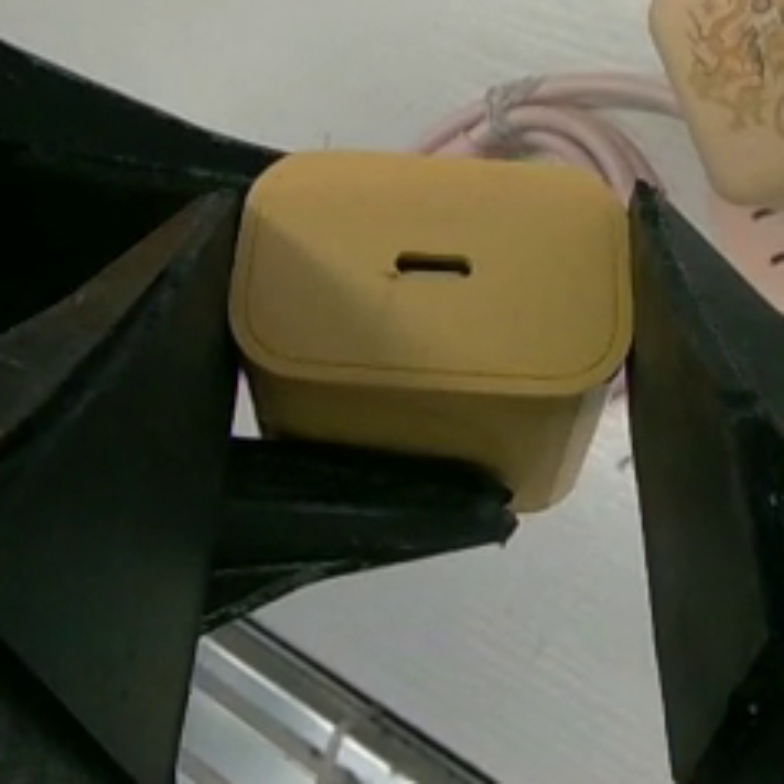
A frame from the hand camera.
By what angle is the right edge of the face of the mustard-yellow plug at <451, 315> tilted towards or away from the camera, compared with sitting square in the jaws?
4° away.
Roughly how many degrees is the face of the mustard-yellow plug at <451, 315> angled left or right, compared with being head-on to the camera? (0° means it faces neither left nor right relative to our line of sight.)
2° right.
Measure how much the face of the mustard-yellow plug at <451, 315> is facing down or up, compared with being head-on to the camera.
23° up.
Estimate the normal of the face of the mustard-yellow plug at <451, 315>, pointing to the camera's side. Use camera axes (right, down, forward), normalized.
x=0.00, y=-0.34, z=-0.94
